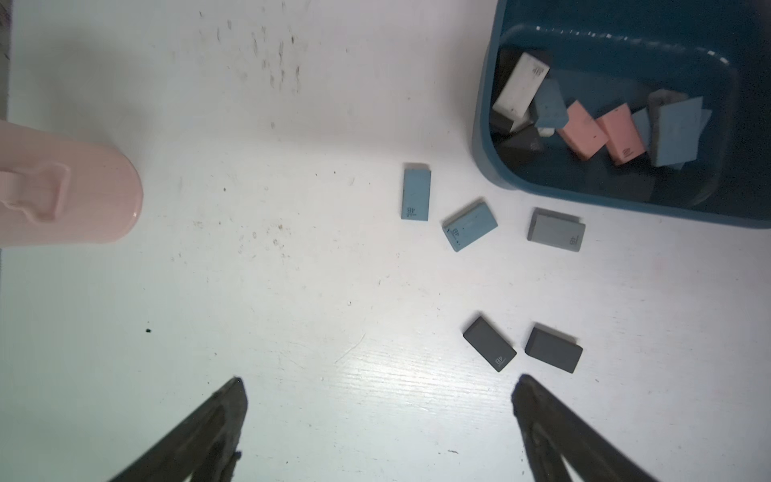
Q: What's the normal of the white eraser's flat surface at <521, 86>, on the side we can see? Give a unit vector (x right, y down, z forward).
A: (-0.02, 0.03, -1.00)
